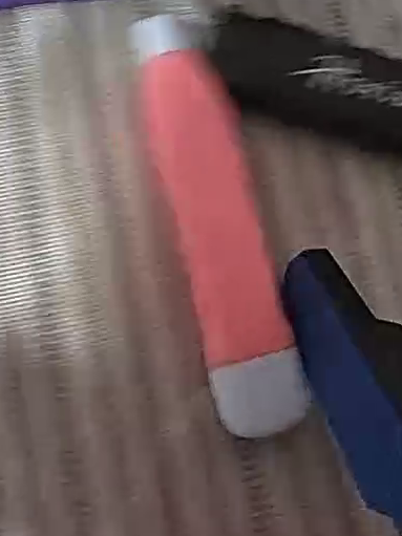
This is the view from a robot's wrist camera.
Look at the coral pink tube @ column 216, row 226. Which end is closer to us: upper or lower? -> Lower.
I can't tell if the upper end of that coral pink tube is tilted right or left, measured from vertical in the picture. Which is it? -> Left.
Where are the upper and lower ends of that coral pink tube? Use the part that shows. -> column 157, row 15 and column 267, row 437
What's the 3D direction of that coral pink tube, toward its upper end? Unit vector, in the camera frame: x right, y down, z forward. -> [-0.23, -0.94, 0.23]
